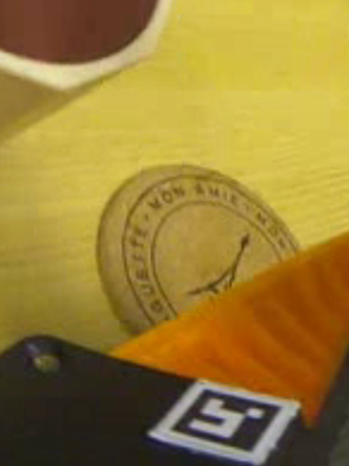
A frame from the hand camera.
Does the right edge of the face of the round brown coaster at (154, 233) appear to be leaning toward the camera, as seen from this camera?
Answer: No.
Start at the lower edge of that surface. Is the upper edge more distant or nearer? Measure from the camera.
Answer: More distant.
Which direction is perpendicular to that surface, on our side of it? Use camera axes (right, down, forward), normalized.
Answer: (0.50, -0.32, -0.81)
